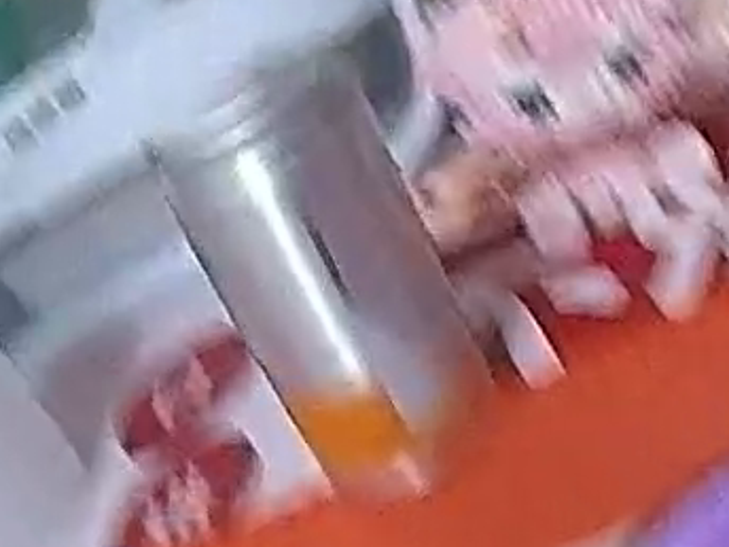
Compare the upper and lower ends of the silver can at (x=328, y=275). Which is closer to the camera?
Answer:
the upper end
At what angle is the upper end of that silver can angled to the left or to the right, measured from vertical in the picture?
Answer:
26 deg to the left
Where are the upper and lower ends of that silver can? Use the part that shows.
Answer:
(x=240, y=90) and (x=423, y=461)
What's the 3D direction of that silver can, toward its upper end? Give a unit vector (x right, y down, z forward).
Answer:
x=-0.44, y=-0.85, z=-0.31
